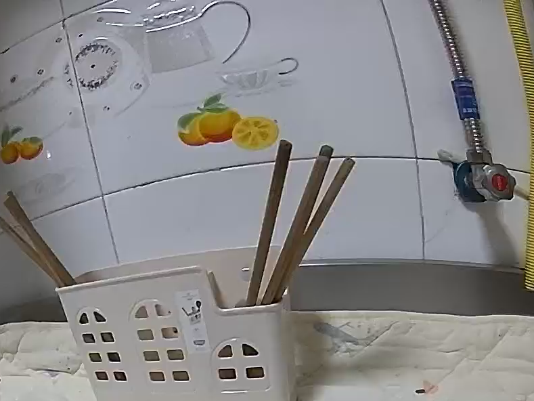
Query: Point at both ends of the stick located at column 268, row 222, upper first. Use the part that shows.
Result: column 286, row 140 and column 250, row 305
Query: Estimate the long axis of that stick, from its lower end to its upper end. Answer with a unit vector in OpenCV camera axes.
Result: (0.18, -0.88, -0.44)
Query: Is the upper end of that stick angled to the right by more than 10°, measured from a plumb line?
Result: yes
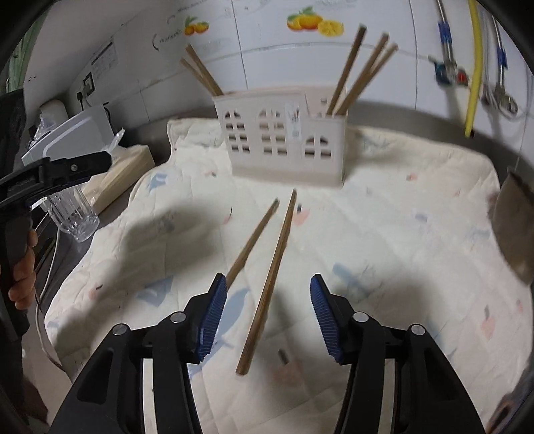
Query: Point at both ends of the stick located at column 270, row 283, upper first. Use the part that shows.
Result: column 296, row 190 and column 241, row 375
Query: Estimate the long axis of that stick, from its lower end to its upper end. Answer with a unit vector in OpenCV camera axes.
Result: (0.26, -0.65, 0.71)
